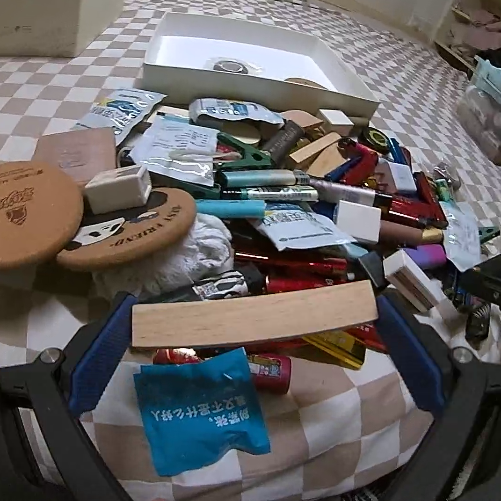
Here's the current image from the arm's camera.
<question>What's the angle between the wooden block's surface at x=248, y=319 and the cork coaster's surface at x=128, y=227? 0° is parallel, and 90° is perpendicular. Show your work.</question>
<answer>Normal (right, down, forward): x=0.01, y=-0.38, z=-0.92
Other normal: x=-0.10, y=-0.83, z=-0.55
Result: 35 degrees</answer>
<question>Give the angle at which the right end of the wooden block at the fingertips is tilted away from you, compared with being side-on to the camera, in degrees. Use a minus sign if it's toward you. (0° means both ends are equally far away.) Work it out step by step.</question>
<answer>Ends: right x=375, y=299; left x=130, y=328
Axis, left to right (right, down, forward): x=0.99, y=-0.11, z=0.06
Result: 3</answer>
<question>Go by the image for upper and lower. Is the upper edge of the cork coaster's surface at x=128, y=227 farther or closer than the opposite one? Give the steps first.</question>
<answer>Normal (right, down, forward): x=-0.10, y=-0.83, z=-0.55
Result: Farther</answer>
